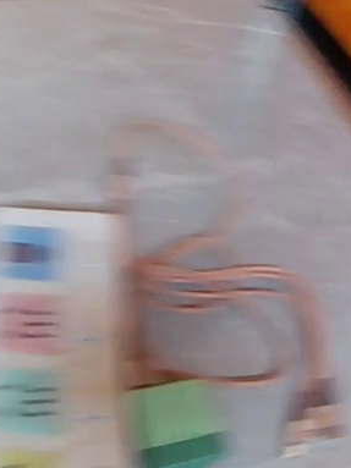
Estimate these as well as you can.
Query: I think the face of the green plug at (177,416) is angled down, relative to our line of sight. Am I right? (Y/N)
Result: N
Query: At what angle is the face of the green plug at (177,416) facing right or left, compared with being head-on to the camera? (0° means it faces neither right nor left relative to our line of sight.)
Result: Right by 10°
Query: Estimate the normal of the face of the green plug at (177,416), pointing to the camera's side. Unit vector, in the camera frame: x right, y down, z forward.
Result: [0.17, -0.61, -0.77]
